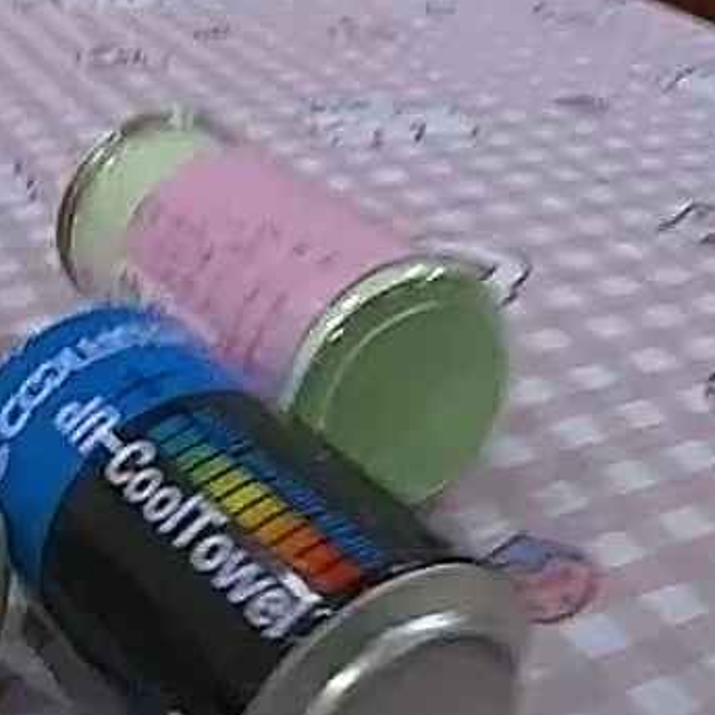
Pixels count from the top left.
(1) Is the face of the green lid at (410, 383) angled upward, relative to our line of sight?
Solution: No
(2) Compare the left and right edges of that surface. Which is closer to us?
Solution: The left edge
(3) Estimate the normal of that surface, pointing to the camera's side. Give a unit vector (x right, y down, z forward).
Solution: (0.56, 0.36, -0.74)
